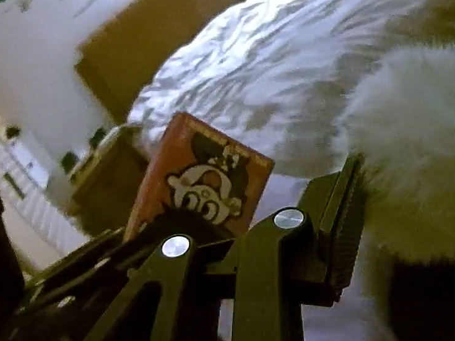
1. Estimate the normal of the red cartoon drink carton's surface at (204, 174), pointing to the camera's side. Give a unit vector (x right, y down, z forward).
(0.01, -0.09, -1.00)
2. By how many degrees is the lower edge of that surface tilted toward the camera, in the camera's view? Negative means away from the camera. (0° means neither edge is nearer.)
4
